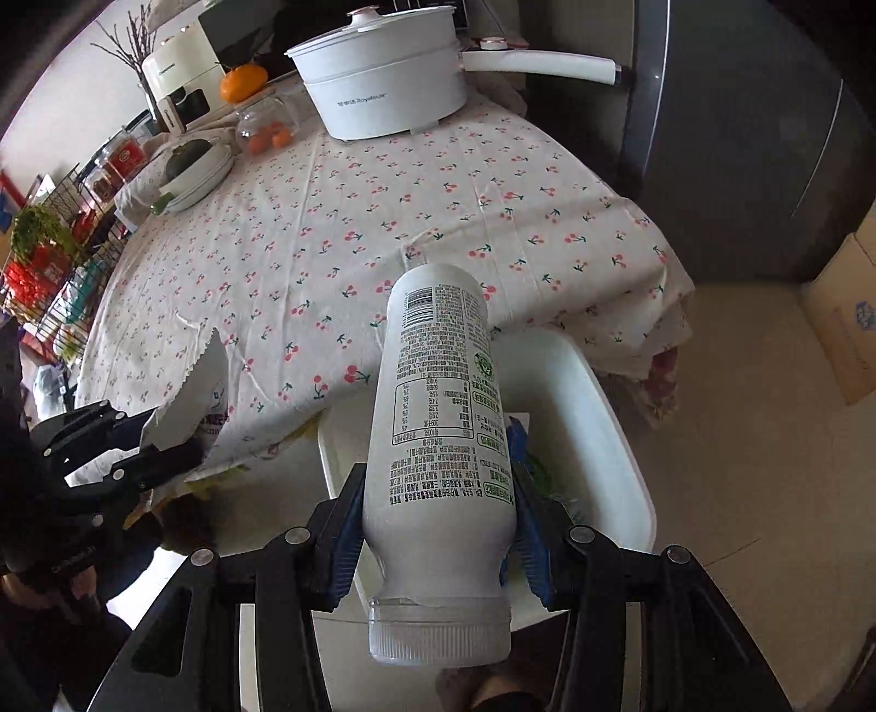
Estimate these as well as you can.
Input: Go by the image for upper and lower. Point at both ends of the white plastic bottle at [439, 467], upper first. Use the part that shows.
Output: [436, 264] and [442, 666]
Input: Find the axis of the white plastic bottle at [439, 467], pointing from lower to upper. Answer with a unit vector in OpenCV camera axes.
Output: (-0.01, -0.73, 0.68)
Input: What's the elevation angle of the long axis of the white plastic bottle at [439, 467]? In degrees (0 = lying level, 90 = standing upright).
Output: 15°
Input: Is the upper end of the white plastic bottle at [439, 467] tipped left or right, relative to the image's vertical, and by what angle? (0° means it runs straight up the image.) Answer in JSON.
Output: {"direction": "left", "degrees": 1}
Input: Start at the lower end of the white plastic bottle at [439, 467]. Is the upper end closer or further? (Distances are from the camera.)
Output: further
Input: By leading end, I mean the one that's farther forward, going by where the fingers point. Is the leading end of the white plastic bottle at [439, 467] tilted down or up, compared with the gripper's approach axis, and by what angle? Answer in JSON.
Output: {"direction": "up", "degrees": 37}
